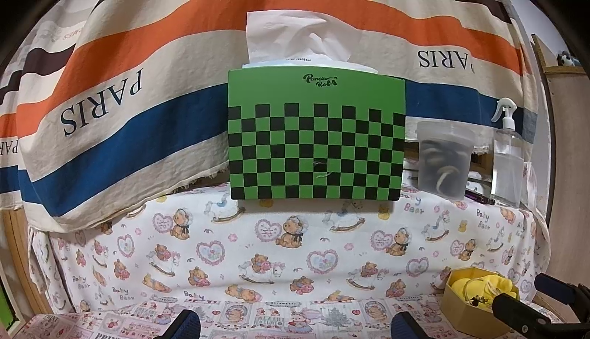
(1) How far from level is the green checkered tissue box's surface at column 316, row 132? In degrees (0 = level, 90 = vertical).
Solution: 86 deg
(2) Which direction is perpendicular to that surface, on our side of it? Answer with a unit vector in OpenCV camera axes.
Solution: (0.03, 0.12, -0.99)
